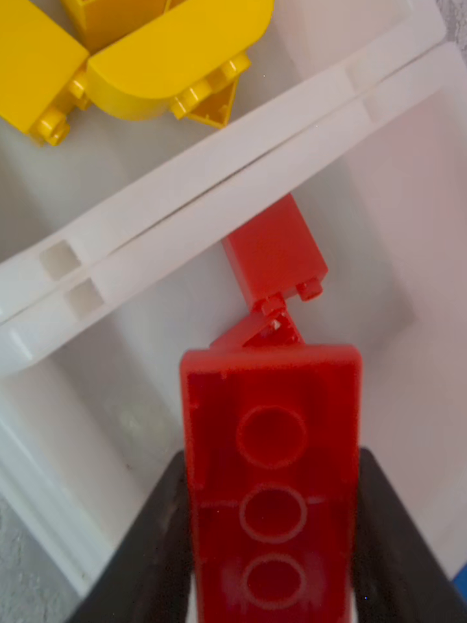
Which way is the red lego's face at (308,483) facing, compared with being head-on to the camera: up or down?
down

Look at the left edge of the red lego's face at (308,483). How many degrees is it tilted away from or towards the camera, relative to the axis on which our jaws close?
towards by 2°

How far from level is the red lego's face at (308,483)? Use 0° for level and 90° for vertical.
19°

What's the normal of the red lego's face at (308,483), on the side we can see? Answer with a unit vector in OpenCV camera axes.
[-0.04, 0.33, -0.94]

